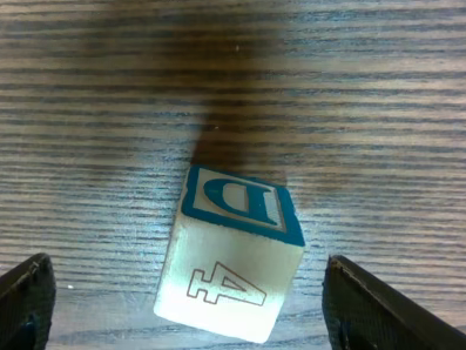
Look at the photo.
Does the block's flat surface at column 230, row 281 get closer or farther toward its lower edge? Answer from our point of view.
farther

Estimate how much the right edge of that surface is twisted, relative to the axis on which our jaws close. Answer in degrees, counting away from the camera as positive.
-4

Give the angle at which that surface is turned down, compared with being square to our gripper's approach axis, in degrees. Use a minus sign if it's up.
-6

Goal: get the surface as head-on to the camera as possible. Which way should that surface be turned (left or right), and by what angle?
turn it left by 1°

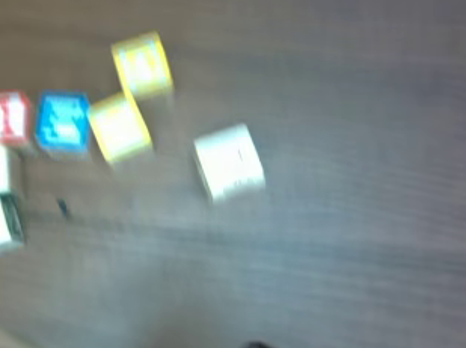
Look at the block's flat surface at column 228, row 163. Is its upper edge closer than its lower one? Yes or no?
no

